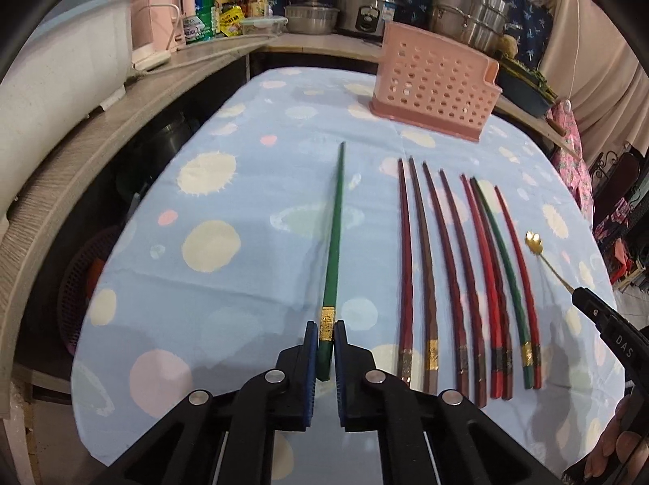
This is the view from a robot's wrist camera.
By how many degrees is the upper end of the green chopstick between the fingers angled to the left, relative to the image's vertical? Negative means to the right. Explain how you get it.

Ends: upper (343, 142); lower (322, 381)
Result: -5

